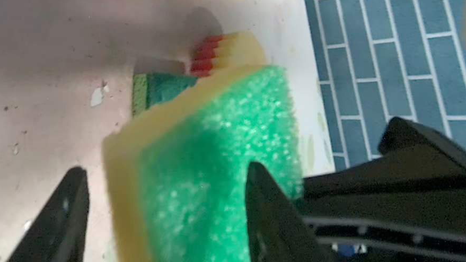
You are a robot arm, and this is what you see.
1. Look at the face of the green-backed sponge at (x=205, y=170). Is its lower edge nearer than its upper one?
no
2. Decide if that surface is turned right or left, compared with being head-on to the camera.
right
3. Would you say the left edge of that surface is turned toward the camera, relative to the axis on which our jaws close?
yes
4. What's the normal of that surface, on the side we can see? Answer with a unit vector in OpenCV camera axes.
x=0.75, y=0.16, z=-0.65
